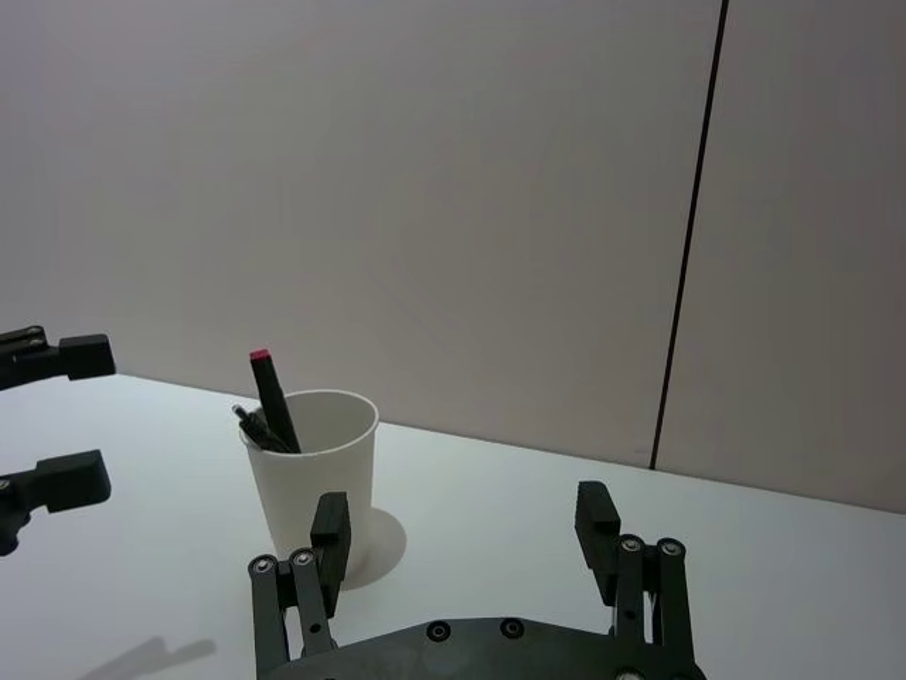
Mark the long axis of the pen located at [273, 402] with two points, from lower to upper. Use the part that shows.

[291, 454] and [255, 350]

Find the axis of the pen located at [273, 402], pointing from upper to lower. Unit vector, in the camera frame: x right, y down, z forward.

[0.33, 0.95, 0.01]

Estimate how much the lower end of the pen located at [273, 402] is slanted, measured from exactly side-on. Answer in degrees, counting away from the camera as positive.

1

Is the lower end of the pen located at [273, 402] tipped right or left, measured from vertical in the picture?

Right.

